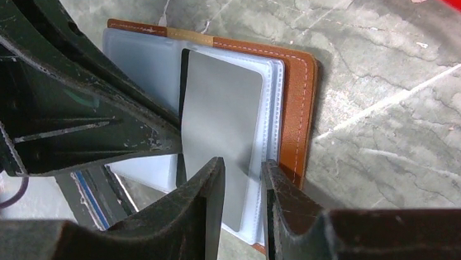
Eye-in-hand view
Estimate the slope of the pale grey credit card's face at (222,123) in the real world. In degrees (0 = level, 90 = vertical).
7°
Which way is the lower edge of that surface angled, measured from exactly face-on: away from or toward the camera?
away from the camera
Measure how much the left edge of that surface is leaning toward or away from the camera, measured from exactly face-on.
away from the camera by 41°
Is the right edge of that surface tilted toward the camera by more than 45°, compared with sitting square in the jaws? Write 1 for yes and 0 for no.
0
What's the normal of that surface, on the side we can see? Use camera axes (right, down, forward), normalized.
(-0.62, 0.23, -0.75)
